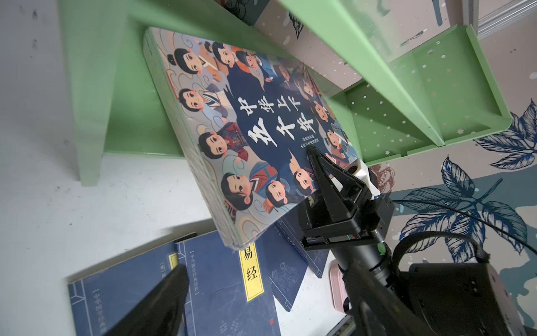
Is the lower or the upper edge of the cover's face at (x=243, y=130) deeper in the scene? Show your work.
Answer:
Normal (right, down, forward): (0.59, -0.38, -0.72)
Result: Upper
